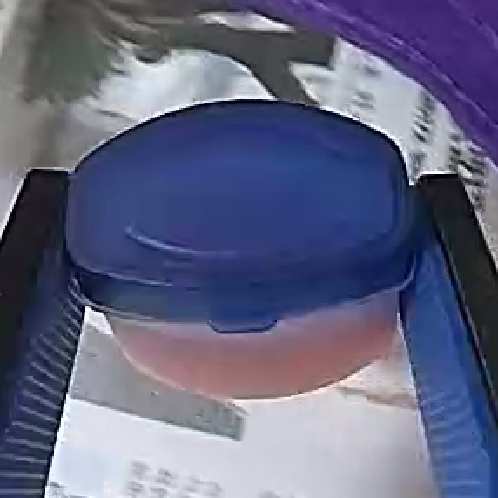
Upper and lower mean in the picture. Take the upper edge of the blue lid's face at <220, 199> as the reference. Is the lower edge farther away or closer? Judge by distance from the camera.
closer

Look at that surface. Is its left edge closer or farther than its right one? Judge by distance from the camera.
farther

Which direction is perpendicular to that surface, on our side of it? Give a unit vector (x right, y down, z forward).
[-0.13, -0.53, -0.84]

